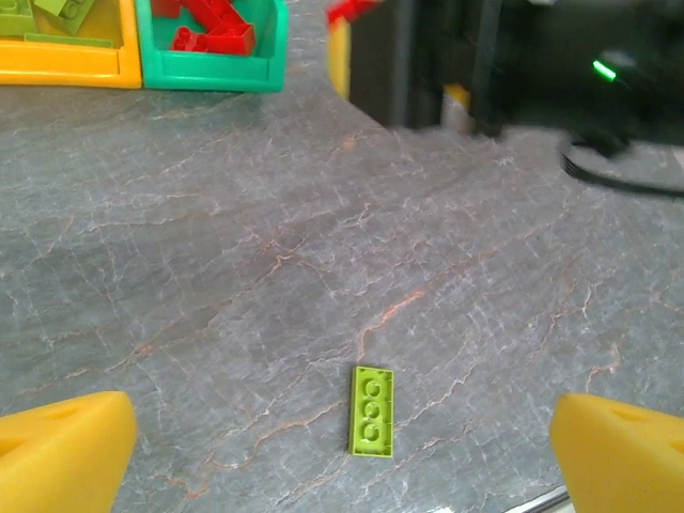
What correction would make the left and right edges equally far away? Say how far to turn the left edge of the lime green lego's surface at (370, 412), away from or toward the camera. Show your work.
Normal (right, down, forward): [0.31, -0.39, -0.87]
Result: Turn it 22° away from the camera
